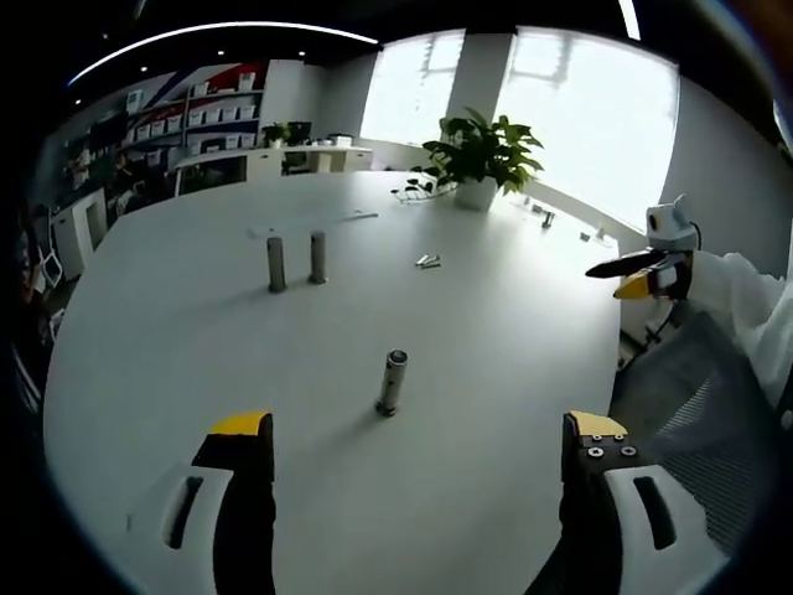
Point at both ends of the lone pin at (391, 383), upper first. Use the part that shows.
(399, 349) and (384, 416)
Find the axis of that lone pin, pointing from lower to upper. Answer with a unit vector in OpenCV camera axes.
[0.16, -0.82, -0.55]
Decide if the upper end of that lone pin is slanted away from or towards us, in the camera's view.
Towards.
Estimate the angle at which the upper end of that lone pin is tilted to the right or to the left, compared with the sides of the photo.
Right by 13°.
